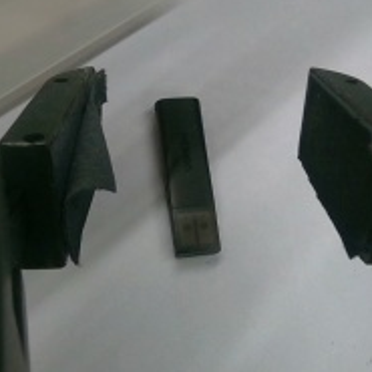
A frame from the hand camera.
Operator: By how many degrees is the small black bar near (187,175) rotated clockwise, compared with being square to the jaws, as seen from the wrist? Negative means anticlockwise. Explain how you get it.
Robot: Ends: upper (176,97); lower (198,255)
Axis, lower to upper (right, down, forward): (-0.13, -0.94, 0.32)
Fingers: (-0.01, -0.42, 0.91)
Result: -10
